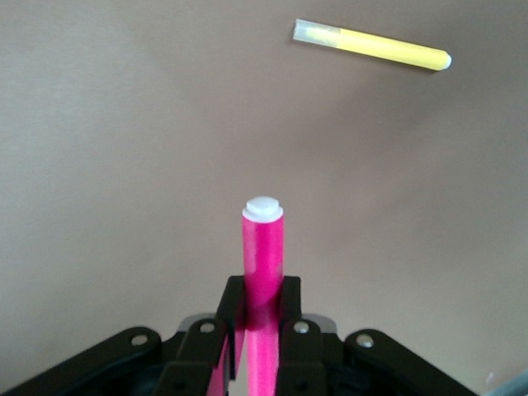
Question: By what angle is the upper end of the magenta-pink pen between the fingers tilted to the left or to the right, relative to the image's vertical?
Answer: right by 1°

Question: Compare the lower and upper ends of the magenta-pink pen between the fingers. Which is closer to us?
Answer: upper

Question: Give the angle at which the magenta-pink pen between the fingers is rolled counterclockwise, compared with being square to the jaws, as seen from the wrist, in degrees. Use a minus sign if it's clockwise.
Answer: -2

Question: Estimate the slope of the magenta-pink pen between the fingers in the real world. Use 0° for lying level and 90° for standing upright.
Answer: 3°

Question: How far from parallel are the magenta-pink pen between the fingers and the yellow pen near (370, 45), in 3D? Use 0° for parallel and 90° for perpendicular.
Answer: 81°

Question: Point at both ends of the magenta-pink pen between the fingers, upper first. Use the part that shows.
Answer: (264, 197) and (262, 395)

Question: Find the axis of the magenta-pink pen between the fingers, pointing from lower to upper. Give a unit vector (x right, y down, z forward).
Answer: [0.01, -0.93, -0.38]

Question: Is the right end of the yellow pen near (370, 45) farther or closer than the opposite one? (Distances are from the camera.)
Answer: farther

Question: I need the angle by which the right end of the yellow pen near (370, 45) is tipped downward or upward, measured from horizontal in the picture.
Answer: down by 12°

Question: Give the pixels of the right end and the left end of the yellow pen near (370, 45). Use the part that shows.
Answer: (451, 62) and (294, 29)

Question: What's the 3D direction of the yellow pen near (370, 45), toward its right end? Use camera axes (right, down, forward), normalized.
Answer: [0.98, 0.13, 0.11]

